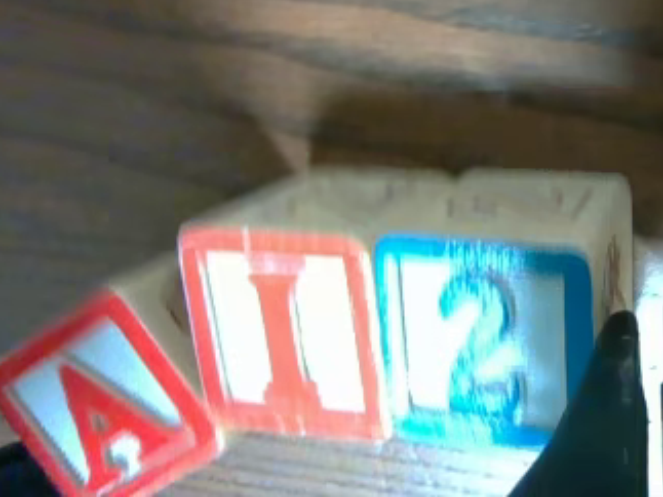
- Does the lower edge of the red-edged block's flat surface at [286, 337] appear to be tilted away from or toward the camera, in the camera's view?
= Away
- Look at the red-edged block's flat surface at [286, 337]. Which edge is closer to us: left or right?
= Right
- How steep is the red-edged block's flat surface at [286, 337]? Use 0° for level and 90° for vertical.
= 0°
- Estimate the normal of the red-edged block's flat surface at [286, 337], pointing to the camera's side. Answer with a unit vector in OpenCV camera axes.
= (-0.54, 0.36, -0.76)
